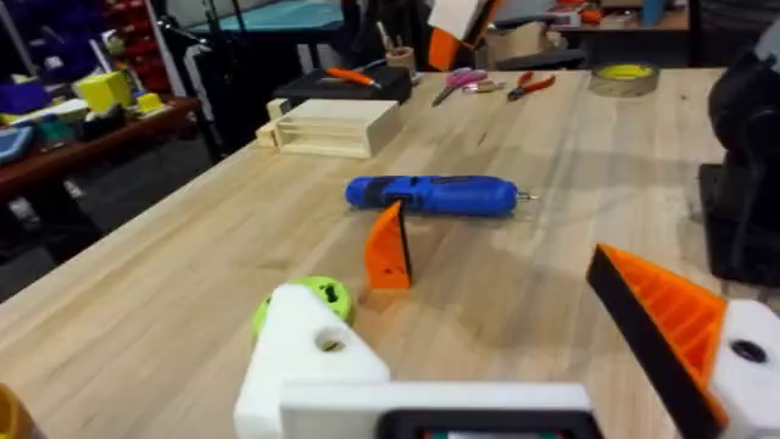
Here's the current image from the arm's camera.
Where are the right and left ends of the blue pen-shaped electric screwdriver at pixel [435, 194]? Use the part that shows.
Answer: [529, 200] and [345, 188]
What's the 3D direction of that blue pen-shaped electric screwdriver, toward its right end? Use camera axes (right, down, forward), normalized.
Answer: [0.91, 0.08, -0.41]
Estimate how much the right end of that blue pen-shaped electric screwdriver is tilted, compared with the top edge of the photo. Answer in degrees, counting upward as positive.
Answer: -4
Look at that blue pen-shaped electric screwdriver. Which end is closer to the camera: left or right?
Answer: the right end
